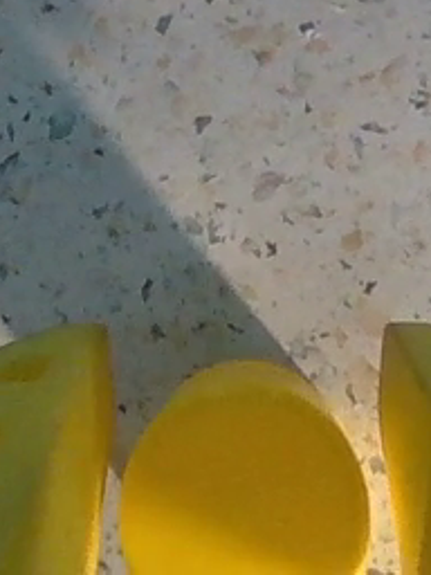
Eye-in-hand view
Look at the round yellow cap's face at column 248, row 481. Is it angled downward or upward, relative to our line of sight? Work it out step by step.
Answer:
Normal (right, down, forward): [0.01, 0.11, -0.99]
Result: downward
